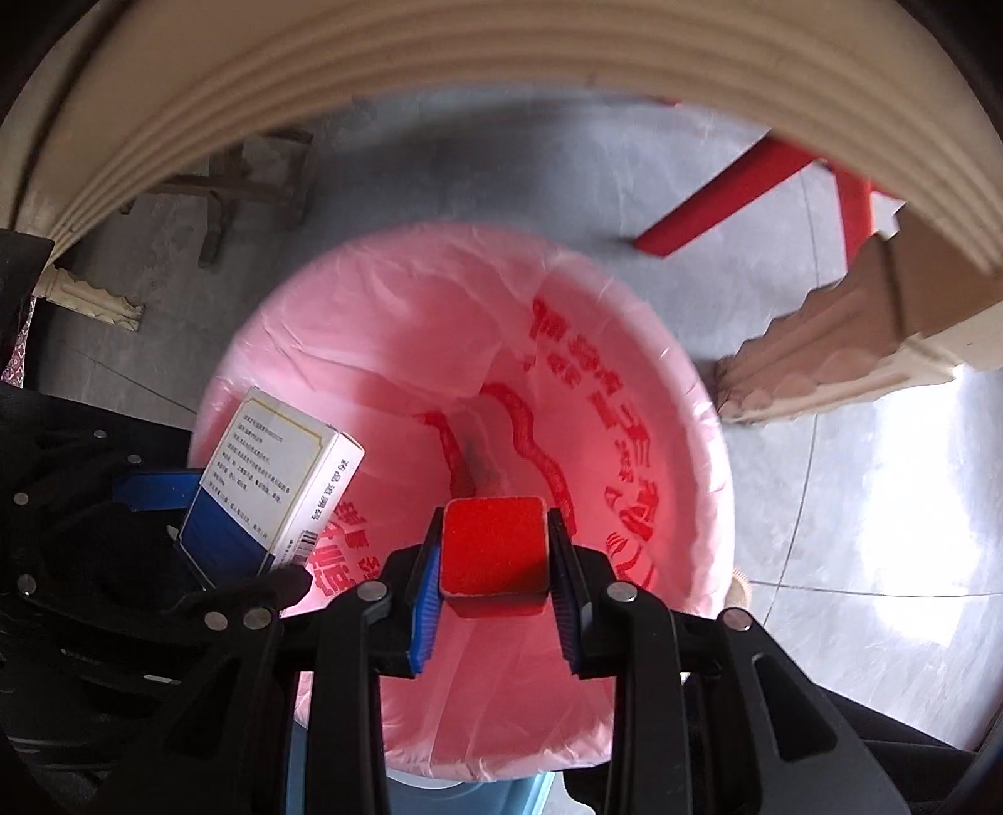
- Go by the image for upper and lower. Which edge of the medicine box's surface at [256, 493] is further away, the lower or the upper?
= the upper edge
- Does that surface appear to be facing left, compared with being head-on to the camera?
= yes
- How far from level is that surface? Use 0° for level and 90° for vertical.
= 17°
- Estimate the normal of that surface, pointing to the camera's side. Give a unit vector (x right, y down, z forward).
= (-0.15, -0.43, -0.89)
